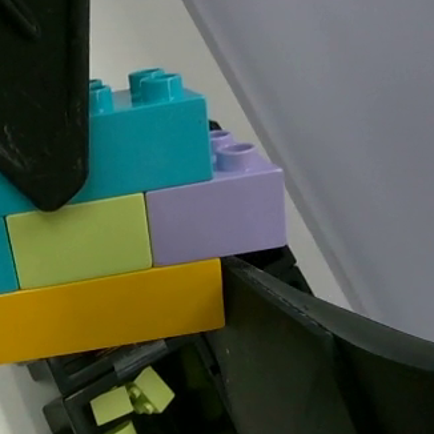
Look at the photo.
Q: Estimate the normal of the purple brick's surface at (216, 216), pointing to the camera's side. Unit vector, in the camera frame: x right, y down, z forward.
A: [0.31, 0.34, -0.89]
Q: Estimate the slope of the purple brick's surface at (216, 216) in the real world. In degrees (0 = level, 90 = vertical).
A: 44°
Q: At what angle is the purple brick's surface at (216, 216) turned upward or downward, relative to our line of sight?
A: Downward by 21°
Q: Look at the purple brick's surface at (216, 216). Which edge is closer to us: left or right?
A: The left edge
